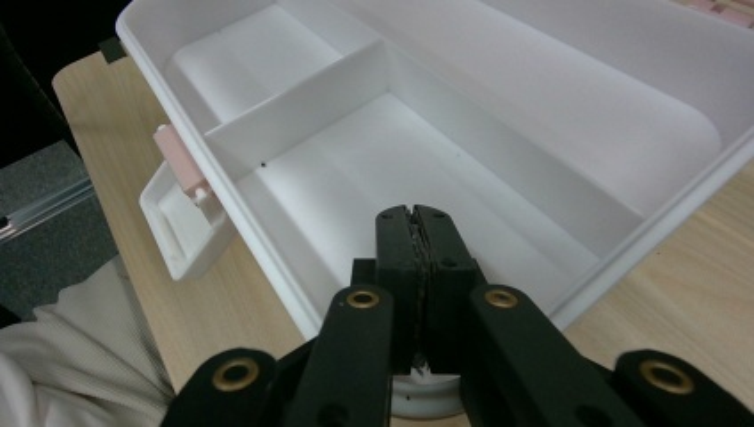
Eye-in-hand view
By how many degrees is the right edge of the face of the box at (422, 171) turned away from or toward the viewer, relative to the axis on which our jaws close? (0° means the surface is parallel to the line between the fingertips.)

7° toward

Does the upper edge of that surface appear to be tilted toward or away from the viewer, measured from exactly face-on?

Away

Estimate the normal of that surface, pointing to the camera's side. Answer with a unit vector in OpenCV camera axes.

x=-0.11, y=-0.54, z=-0.83

